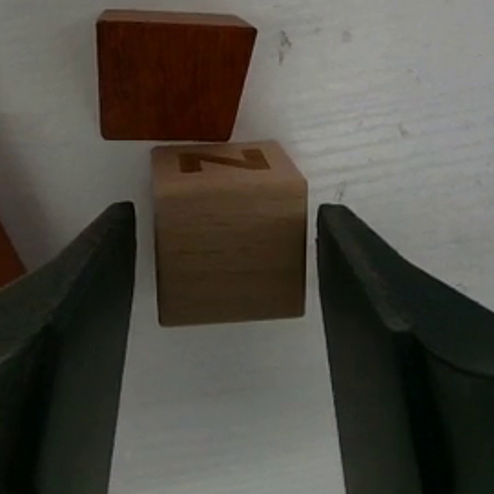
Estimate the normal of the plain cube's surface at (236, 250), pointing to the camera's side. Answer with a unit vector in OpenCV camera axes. x=0.15, y=0.35, z=-0.93
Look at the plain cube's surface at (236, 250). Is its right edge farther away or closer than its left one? Farther away.
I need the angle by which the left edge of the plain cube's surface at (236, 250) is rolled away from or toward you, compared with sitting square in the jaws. 8° toward.
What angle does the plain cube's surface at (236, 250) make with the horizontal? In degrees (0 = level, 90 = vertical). 3°.
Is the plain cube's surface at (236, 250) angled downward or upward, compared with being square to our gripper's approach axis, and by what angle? 40° up.
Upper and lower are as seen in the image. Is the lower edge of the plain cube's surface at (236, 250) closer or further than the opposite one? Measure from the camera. Further.
